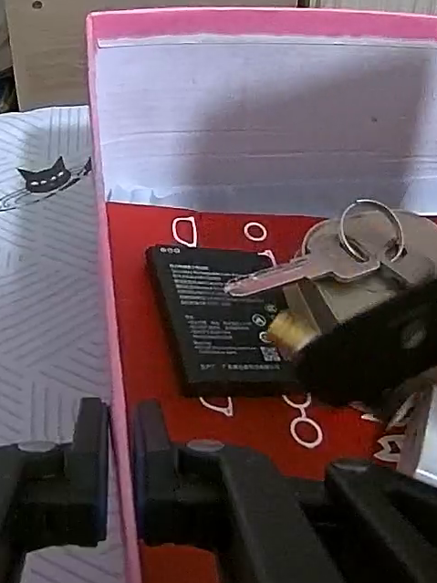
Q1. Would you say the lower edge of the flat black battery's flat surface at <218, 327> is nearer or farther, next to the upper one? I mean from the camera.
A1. nearer

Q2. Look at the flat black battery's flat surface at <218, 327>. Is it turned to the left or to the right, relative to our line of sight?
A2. right

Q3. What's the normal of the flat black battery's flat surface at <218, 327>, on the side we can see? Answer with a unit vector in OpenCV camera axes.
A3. x=0.23, y=-0.66, z=-0.71

